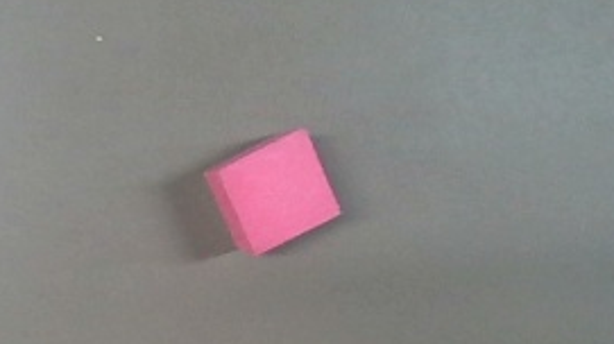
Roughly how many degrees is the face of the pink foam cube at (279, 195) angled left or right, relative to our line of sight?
right by 11°
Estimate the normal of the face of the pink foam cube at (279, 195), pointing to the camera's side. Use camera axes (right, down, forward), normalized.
(0.22, -0.01, -0.98)
